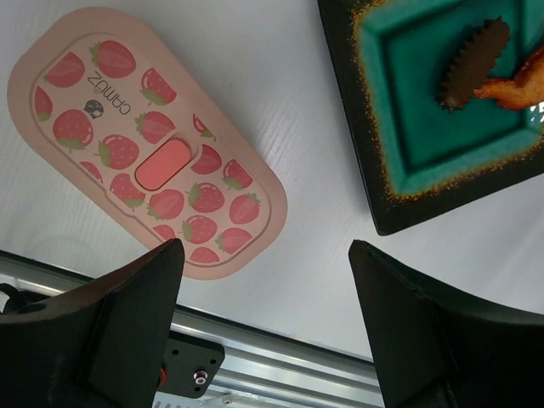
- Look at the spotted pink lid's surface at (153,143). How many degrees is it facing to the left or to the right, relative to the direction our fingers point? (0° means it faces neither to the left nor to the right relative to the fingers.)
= To the right by 11 degrees.
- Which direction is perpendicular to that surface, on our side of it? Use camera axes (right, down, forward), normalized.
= x=0.17, y=0.32, z=-0.93
